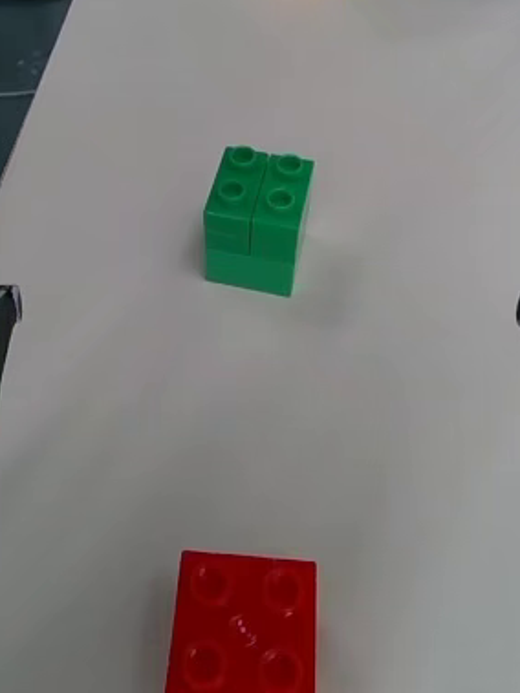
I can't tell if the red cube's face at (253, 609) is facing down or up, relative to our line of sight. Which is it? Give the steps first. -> Normal (right, down, forward): x=0.00, y=-0.53, z=-0.85
Result: Up.
